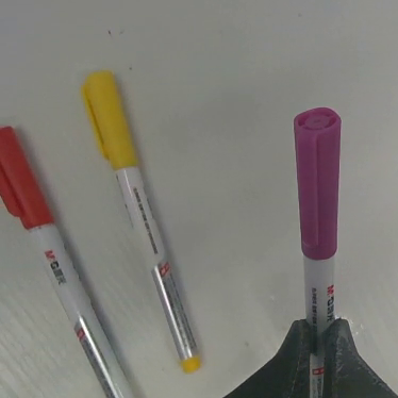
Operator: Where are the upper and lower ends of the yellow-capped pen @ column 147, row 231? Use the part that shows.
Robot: column 91, row 72 and column 196, row 370
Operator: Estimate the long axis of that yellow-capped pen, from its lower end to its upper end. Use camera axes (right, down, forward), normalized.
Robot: (-0.28, -0.96, 0.06)
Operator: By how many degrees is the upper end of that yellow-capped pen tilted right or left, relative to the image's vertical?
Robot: left by 19 deg
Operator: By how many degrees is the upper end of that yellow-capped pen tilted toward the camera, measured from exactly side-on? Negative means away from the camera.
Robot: -2
